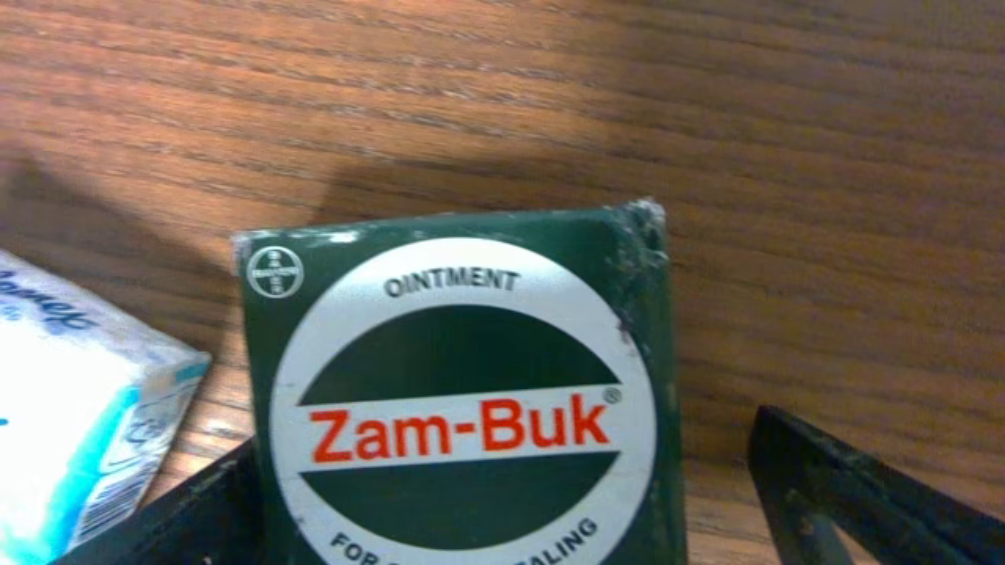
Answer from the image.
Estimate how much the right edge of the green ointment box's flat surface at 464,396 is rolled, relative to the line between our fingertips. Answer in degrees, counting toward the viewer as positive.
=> 1
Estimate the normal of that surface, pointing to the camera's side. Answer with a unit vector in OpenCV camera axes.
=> (-0.01, 0.04, -1.00)
